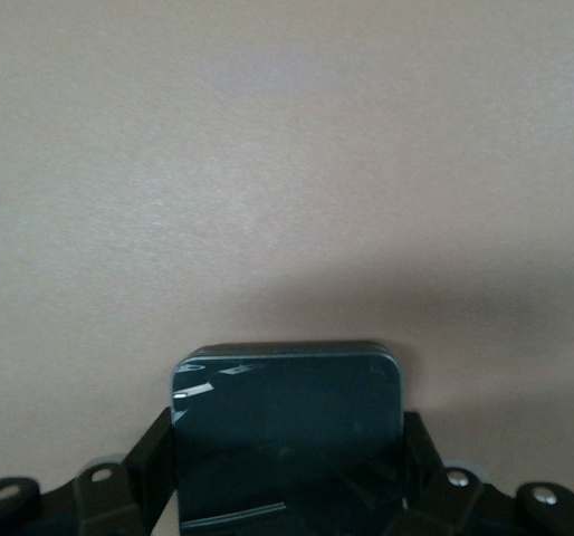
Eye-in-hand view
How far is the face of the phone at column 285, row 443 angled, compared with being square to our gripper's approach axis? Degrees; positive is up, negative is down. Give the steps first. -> Normal (right, down, forward): [-0.07, -0.02, -1.00]
Fingers: [0.08, -0.11, 0.99]
Result: 7
